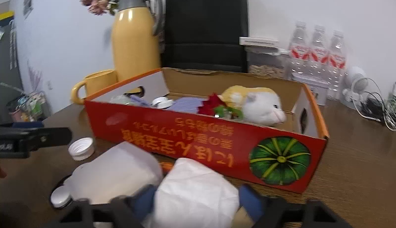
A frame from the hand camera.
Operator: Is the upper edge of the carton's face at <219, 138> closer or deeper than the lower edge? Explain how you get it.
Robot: Normal (right, down, forward): x=-0.41, y=0.41, z=-0.81
Result: closer
